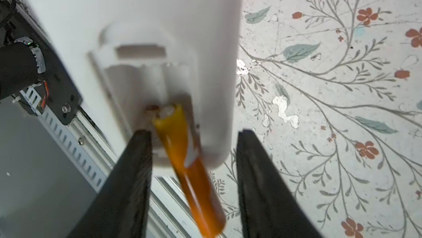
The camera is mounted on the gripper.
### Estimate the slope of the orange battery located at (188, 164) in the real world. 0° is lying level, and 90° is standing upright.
12 degrees

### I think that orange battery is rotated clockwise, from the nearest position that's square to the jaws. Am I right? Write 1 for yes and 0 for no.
0

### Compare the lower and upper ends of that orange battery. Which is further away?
lower

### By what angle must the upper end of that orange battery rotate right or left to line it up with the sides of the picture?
turn it 22 degrees right

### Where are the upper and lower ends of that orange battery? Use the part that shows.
(164, 106) and (217, 235)

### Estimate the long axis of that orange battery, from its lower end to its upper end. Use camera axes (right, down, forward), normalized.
(-0.31, -0.74, -0.60)

